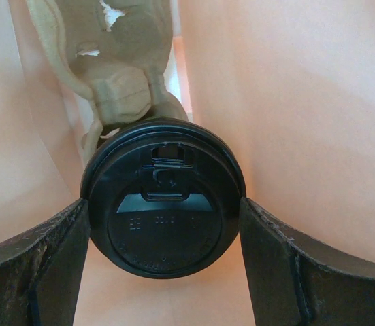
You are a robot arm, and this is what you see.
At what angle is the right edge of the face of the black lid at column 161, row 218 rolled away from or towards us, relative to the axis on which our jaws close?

2 degrees away from us

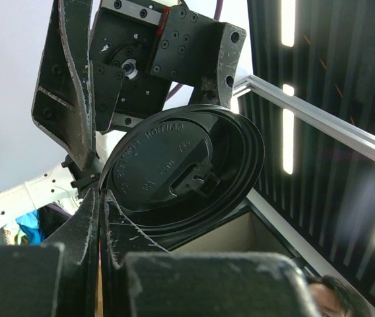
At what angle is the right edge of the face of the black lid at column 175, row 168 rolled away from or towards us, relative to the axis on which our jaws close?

15 degrees away from us

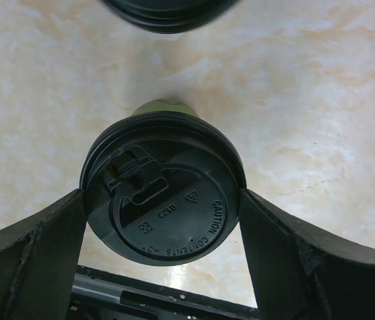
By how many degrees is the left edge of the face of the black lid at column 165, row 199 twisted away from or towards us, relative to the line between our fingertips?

0 degrees

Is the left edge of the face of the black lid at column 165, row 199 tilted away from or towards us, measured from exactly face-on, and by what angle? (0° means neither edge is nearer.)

0 degrees

